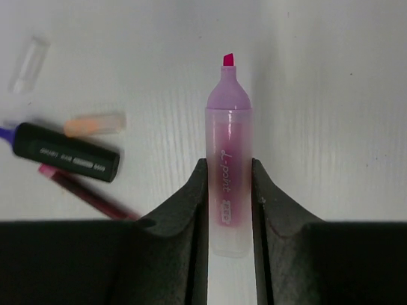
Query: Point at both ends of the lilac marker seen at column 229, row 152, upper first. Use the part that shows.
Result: column 228, row 54 and column 230, row 257
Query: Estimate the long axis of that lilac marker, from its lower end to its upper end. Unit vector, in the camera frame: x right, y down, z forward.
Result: (-0.02, -0.97, -0.22)
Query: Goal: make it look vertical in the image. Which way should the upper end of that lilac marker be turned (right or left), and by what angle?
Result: 0°
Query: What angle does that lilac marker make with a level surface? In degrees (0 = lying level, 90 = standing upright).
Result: 1°
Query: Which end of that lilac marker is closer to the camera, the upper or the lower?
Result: Upper
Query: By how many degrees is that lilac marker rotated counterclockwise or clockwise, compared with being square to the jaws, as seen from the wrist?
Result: 0°
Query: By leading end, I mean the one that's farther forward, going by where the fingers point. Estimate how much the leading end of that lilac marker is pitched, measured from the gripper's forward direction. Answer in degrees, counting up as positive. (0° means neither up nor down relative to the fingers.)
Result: 48
